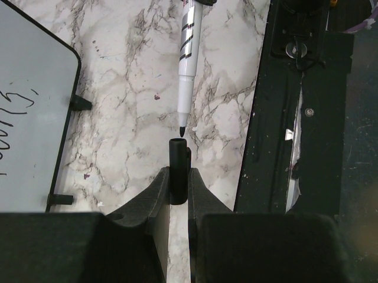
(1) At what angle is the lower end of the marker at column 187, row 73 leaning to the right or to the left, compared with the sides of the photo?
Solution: 5 degrees to the left
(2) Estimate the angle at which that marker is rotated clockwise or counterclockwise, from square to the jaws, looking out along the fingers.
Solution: 6 degrees clockwise
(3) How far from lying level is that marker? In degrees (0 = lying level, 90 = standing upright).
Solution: 32 degrees
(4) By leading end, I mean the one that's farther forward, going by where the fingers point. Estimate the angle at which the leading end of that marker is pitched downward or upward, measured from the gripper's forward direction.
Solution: 58 degrees upward
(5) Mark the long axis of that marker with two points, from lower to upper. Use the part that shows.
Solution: column 181, row 137 and column 193, row 0
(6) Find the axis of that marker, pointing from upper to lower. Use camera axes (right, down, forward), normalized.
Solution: x=-0.09, y=0.95, z=0.29
